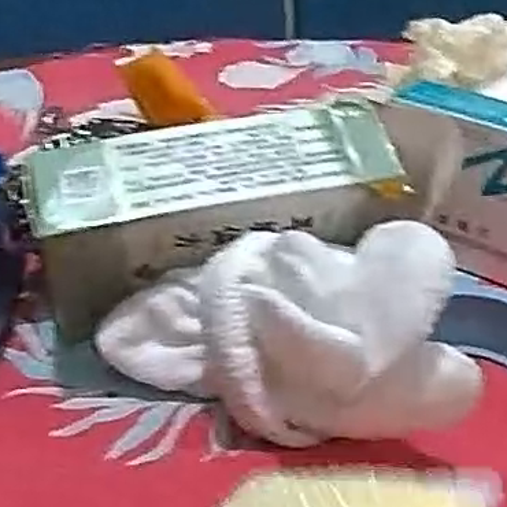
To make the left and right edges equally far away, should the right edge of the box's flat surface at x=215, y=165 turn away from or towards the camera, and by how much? turn it towards the camera by 3 deg
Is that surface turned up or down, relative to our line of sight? up
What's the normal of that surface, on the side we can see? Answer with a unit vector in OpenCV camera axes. x=0.08, y=-0.54, z=-0.84
